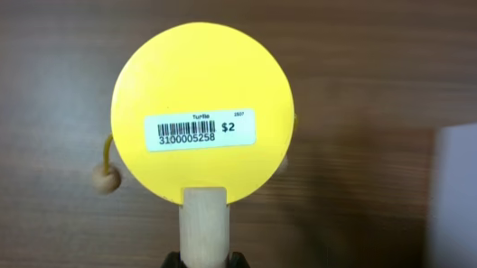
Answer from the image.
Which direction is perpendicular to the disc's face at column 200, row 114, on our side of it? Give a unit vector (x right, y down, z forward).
[0.12, -0.03, -0.99]
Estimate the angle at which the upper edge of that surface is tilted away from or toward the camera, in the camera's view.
5° away from the camera
